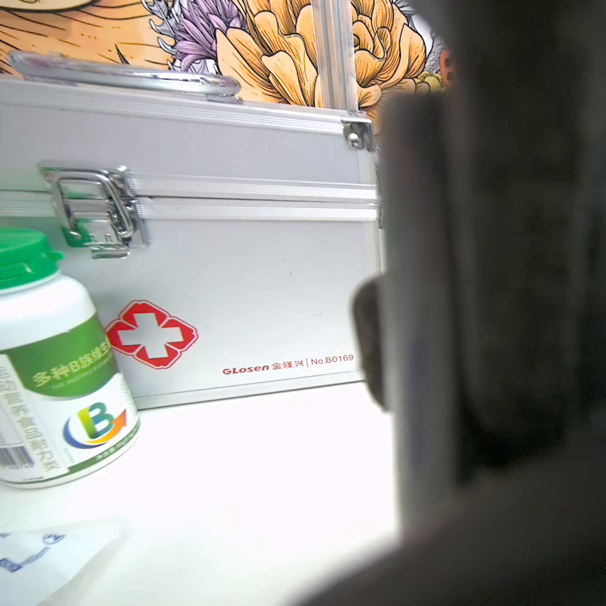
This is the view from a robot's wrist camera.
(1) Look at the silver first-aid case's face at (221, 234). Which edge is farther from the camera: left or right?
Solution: Left.
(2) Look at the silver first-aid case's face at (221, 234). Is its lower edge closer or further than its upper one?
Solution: Further.
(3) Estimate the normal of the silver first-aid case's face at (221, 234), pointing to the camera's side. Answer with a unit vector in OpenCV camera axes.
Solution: (-0.11, 0.40, -0.91)
